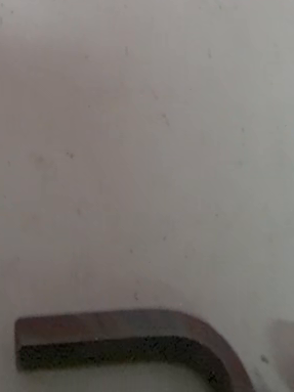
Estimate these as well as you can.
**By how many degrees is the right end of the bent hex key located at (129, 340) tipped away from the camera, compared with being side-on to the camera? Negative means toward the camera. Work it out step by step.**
Ends: right (246, 340); left (14, 340)
Axis, left to right (right, down, forward): (0.99, -0.04, 0.14)
Result: 6

